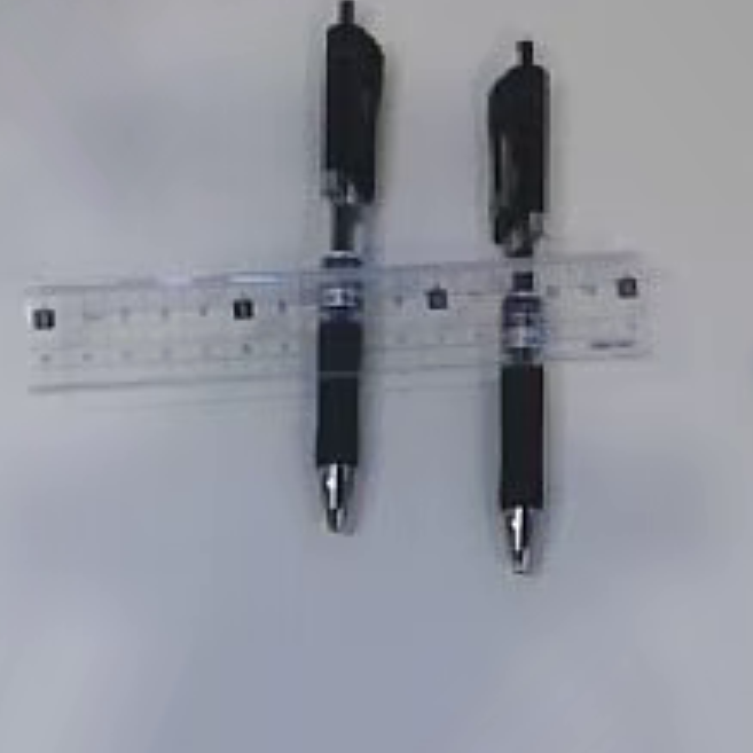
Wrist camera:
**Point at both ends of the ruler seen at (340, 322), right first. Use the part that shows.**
(649, 304) and (27, 339)

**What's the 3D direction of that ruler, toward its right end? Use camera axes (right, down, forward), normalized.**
[1.00, -0.06, 0.03]

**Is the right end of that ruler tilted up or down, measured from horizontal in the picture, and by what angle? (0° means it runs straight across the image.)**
Up by 3°

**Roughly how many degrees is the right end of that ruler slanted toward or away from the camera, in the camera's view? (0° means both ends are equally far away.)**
Away from the camera by 1°

